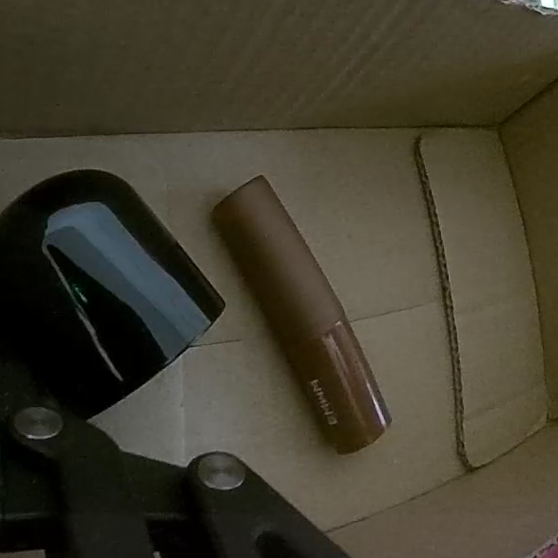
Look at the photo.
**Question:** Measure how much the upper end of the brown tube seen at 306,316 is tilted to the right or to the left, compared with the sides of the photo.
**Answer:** 26° left.

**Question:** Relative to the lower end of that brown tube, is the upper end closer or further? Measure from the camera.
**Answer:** Closer.

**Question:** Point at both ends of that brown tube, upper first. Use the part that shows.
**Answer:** 237,189 and 364,447

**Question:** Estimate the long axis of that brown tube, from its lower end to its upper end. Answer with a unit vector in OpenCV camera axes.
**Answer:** (-0.50, -0.86, -0.09)

